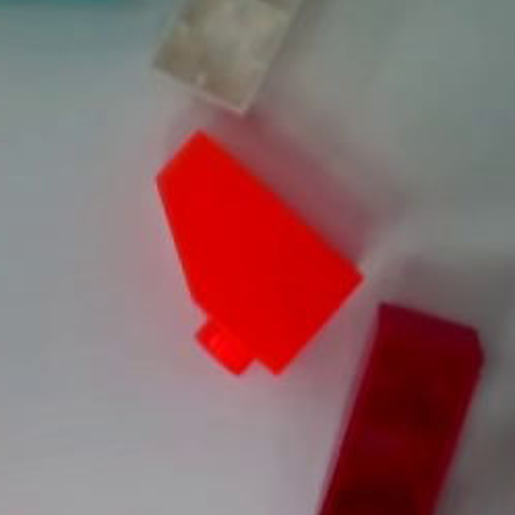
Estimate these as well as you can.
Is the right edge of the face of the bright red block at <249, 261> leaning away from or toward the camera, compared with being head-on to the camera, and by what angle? 2 degrees toward the camera
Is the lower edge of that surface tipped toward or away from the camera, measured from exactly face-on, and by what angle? 3 degrees away from the camera
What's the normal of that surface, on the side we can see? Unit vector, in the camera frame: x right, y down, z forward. x=-0.02, y=0.04, z=-1.00
